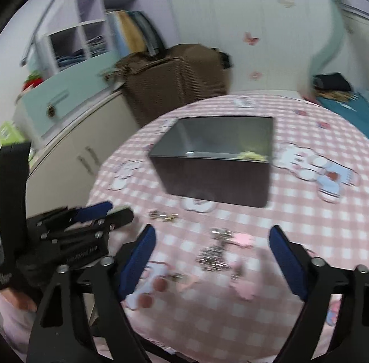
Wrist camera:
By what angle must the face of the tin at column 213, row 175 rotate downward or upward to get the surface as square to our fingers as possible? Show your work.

Normal (right, down, forward): (-0.41, 0.72, -0.56)
Fingers: (0.15, -0.25, 0.96)
Result: turn it up by 35°

